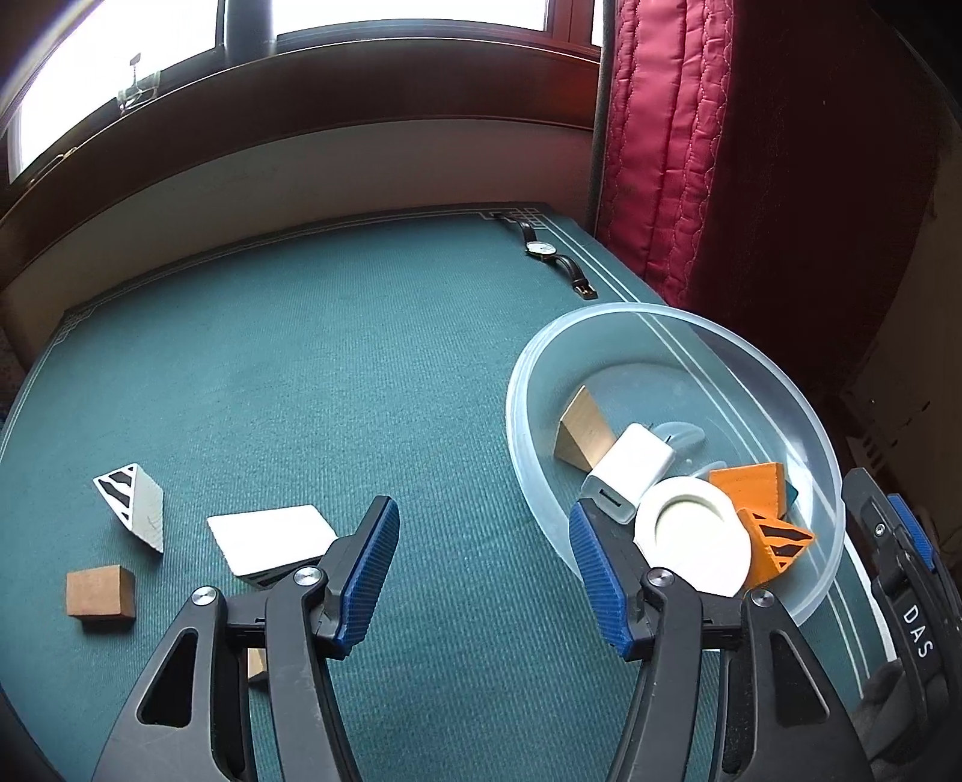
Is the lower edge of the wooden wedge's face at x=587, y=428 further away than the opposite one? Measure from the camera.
No
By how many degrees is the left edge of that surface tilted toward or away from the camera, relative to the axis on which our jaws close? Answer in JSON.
{"direction": "toward", "degrees": 32}
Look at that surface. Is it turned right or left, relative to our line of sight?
Right
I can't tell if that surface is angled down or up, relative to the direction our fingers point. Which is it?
Up
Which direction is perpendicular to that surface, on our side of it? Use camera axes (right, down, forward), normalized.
(0.54, -0.26, -0.80)
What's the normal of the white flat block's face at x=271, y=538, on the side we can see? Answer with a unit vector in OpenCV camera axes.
(0.53, -0.84, -0.15)
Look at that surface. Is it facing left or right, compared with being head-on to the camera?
Right
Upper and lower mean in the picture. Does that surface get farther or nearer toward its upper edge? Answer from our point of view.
Farther
